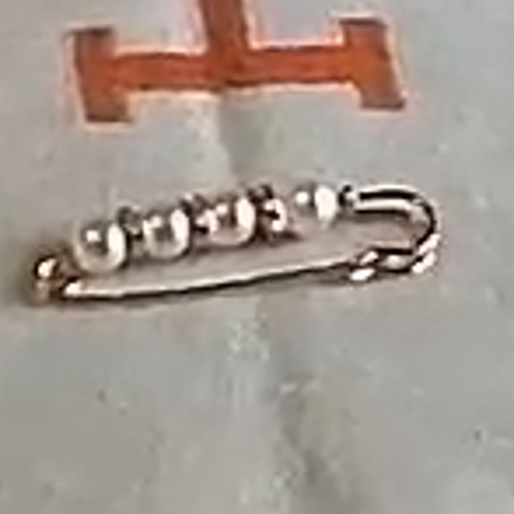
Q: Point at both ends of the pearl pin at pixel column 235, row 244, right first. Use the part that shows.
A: column 439, row 217 and column 30, row 267
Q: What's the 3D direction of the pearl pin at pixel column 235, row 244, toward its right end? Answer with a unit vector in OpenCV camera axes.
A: x=0.95, y=-0.11, z=0.28
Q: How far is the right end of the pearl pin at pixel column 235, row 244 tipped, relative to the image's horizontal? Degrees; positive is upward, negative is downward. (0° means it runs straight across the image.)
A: 7
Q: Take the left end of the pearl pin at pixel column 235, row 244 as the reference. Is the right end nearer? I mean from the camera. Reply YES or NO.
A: NO
